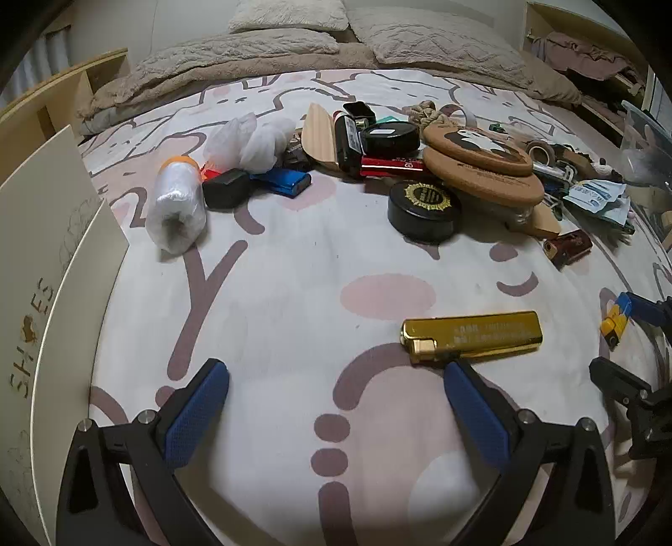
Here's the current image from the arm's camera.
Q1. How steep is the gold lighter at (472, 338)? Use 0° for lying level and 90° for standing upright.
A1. 1°

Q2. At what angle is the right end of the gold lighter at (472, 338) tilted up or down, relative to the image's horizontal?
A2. up by 6°

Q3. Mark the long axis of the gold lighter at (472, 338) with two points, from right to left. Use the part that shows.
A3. (542, 329) and (400, 344)

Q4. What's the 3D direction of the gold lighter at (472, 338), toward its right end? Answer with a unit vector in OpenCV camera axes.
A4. [1.00, -0.03, -0.03]

